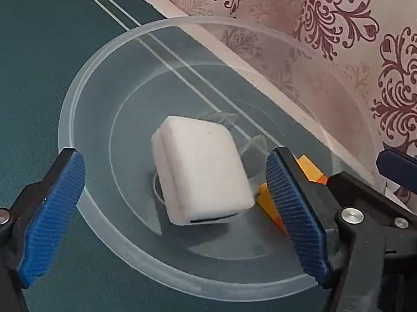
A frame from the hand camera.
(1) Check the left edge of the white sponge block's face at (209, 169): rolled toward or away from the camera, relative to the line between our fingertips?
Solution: Toward
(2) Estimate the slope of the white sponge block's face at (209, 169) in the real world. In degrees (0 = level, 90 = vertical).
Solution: 18 deg
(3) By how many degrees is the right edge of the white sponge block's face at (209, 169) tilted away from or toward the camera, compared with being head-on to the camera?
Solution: 30 deg away
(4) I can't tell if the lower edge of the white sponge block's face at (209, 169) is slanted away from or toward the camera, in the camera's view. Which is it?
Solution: Toward
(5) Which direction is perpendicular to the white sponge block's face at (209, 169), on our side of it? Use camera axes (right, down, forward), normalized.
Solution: [0.47, -0.39, -0.79]
